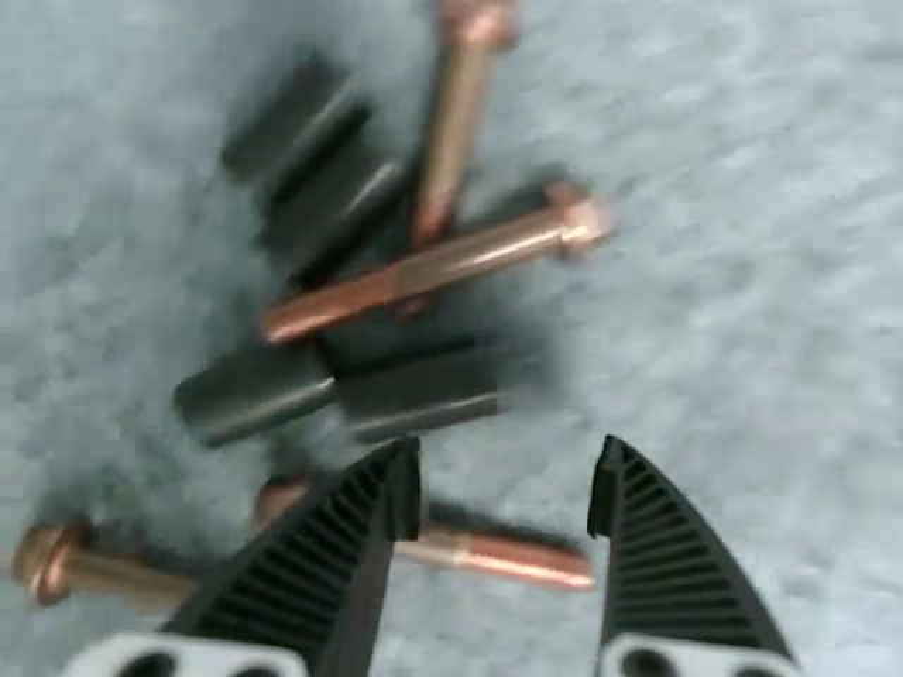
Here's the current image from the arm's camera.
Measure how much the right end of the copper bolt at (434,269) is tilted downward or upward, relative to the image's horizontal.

Up by 19°

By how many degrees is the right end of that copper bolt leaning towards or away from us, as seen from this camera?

0°

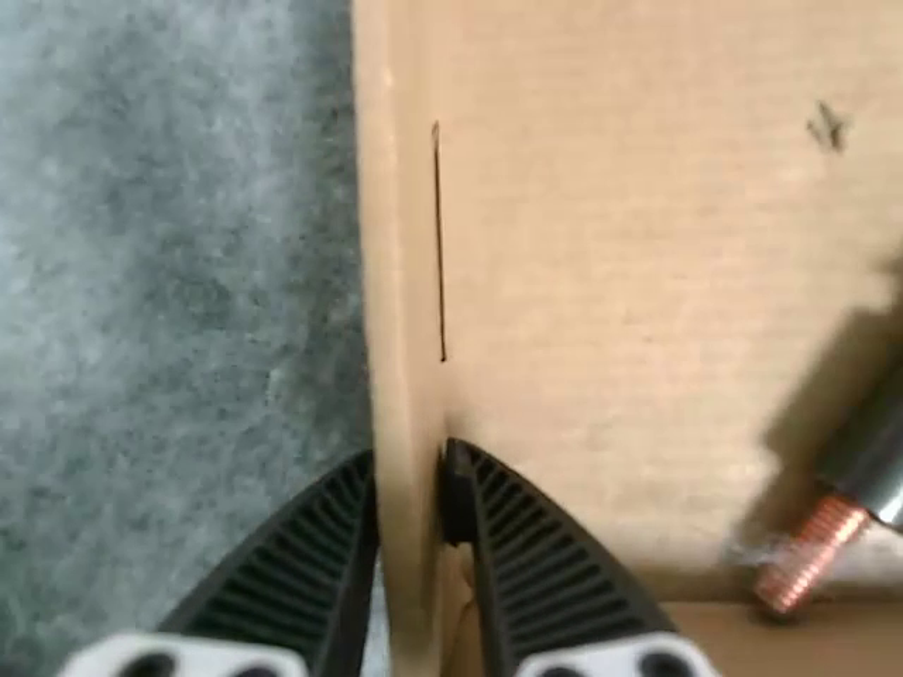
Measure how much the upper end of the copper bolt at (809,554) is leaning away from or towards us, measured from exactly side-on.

Towards by 6°

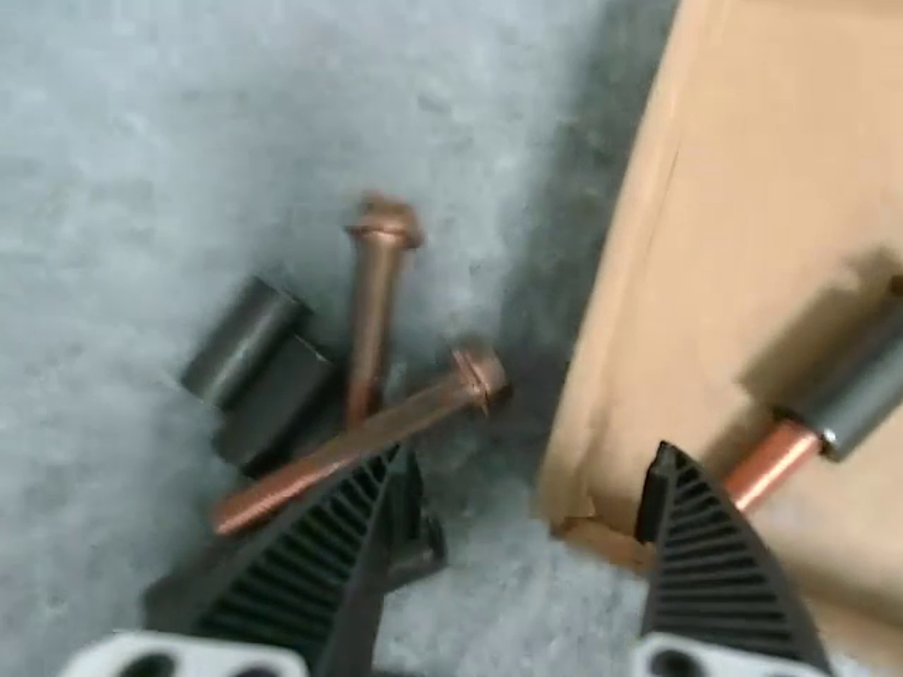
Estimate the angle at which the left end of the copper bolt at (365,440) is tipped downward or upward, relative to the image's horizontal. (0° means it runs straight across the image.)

Down by 29°

